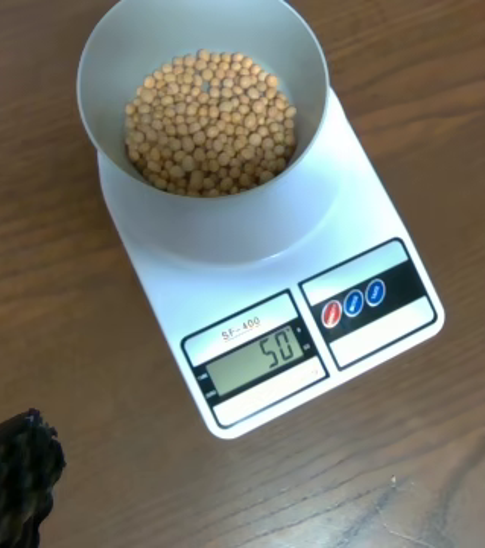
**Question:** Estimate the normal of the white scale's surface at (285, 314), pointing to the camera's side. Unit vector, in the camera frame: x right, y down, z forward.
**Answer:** x=0.03, y=-0.09, z=-1.00

